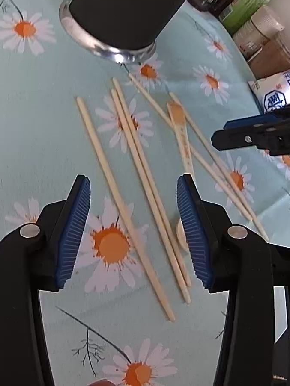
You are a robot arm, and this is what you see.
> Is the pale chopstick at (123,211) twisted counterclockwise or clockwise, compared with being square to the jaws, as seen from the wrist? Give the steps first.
Ends: upper (78,96); lower (174,321)
Axis, lower to upper (right, down, forward): x=-0.39, y=-0.92, z=0.06
Fingers: x=-0.04, y=-0.53, z=0.85
Result: Counterclockwise
